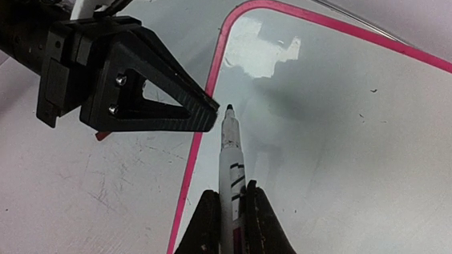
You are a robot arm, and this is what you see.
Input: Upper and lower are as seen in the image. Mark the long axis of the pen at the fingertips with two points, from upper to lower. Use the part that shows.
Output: x=231, y=104 and x=231, y=253
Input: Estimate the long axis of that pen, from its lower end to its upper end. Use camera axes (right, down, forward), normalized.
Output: x=0.02, y=-0.65, z=0.76
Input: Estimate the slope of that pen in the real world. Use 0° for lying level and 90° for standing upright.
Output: 23 degrees
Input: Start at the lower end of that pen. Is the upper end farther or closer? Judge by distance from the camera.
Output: Farther
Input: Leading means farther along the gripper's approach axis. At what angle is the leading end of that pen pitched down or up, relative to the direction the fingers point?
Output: 1 degree up
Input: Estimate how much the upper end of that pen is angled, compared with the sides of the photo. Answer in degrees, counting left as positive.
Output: 0
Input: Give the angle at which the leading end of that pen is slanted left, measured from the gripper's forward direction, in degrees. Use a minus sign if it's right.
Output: 0
